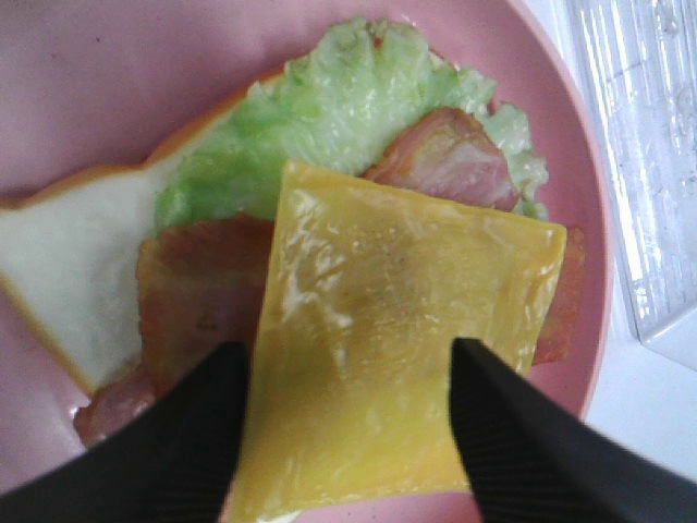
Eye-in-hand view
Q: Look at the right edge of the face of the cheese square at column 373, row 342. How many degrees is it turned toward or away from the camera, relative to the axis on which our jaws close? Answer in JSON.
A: {"direction": "away", "degrees": 24}
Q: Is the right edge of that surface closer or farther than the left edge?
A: Farther.
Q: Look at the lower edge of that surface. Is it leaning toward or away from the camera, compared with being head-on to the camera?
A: Away.
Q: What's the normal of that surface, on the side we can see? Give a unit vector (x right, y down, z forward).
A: x=0.43, y=0.12, z=-0.90
